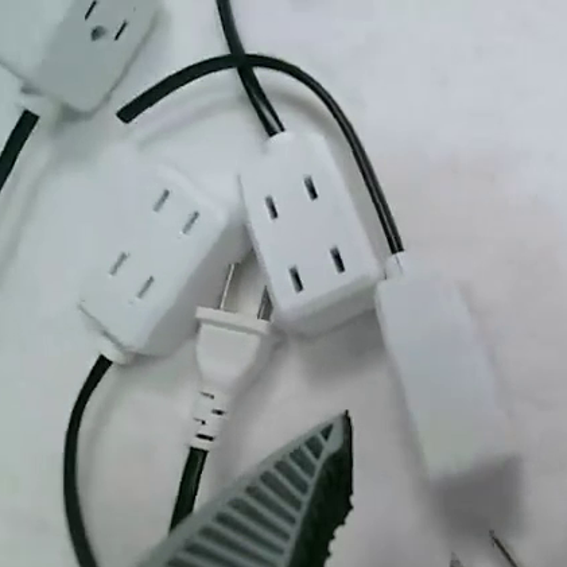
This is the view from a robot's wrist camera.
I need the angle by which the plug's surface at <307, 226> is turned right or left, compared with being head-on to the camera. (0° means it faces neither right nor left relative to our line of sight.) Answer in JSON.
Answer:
{"direction": "left", "degrees": 17}
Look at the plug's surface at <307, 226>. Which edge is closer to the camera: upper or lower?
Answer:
Lower
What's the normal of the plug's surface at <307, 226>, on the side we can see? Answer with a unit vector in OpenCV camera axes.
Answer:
[-0.33, -0.09, -0.94]
